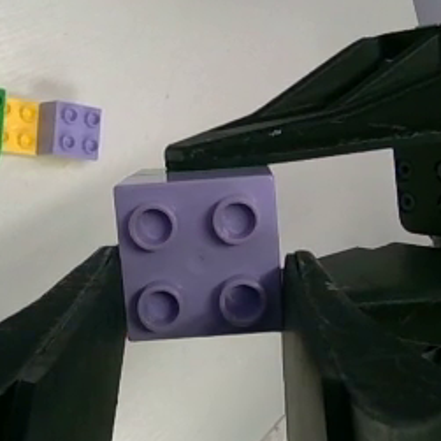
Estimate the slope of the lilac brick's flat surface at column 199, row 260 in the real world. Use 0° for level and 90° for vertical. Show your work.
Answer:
Normal (right, down, forward): (0.07, 0.12, -0.99)
Up: (0.72, 0.02, -0.70)
Result: 42°
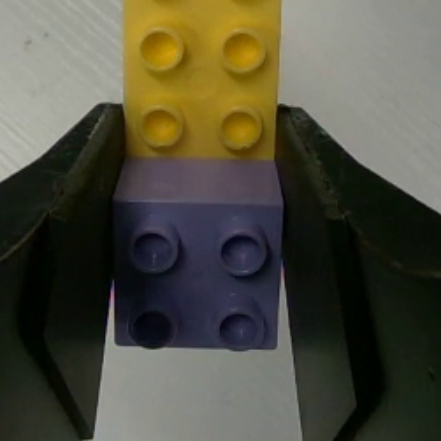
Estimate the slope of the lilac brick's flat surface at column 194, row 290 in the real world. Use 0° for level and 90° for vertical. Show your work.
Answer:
Normal (right, down, forward): (0.03, 0.43, -0.90)
Up: (-0.12, 0.23, -0.97)
Result: 15°
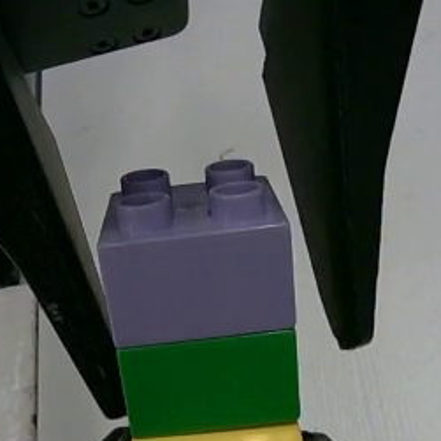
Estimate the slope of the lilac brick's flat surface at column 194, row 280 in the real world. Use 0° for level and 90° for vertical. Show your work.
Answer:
Normal (right, down, forward): (0.07, 0.30, -0.95)
Up: (-0.25, -0.48, -0.84)
Result: 50°
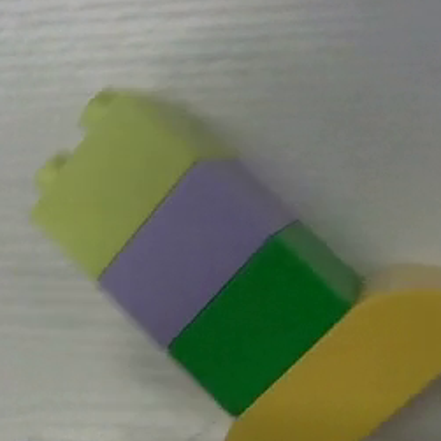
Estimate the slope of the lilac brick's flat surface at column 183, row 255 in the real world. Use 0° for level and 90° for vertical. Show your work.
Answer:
Normal (right, down, forward): (-0.25, 0.03, -0.97)
Up: (-0.23, 0.07, -0.97)
Result: 3°
